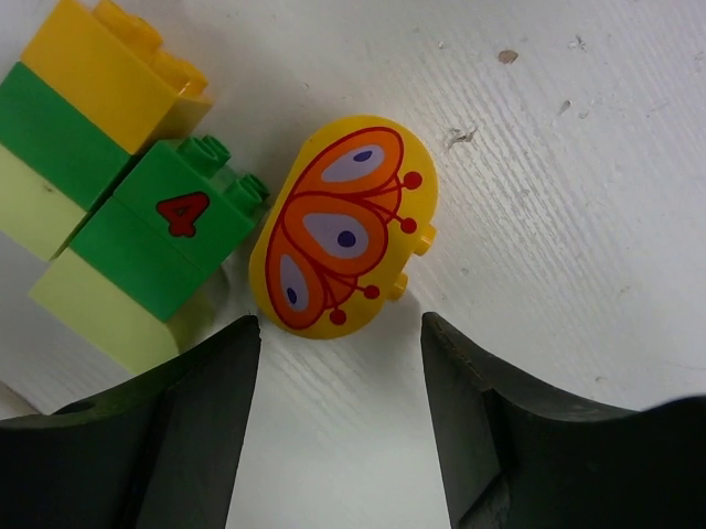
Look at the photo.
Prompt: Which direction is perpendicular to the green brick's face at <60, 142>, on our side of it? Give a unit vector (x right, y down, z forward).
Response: [0.04, 0.30, -0.95]

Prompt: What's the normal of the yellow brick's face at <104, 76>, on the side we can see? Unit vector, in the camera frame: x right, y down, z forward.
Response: [0.05, 0.29, -0.96]

